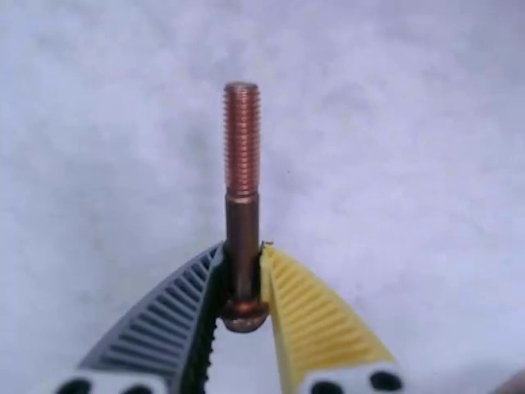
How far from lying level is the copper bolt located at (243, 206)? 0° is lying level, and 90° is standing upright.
1 degree
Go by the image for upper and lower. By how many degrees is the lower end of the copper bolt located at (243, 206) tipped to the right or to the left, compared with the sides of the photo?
0 degrees
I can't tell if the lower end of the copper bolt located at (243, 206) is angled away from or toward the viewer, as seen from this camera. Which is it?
away
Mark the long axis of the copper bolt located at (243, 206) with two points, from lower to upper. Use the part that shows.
(242, 332) and (244, 82)
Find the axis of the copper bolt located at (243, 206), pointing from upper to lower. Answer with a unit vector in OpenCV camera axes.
[-0.02, 0.93, 0.37]
